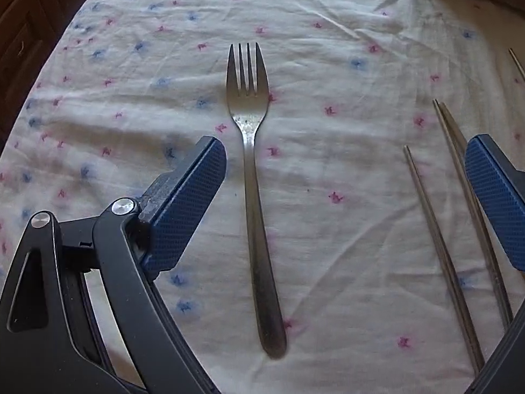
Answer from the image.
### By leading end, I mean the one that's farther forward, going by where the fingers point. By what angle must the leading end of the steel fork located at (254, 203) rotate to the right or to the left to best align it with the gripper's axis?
turn it 13° right

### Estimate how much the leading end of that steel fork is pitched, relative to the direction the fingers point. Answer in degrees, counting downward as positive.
-31

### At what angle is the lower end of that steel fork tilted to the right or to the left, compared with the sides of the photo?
5° right

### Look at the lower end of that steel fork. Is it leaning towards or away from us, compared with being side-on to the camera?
towards

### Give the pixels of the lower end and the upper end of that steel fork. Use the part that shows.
(277, 358) and (247, 42)

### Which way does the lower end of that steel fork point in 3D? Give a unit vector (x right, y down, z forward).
(0.07, 0.94, -0.32)

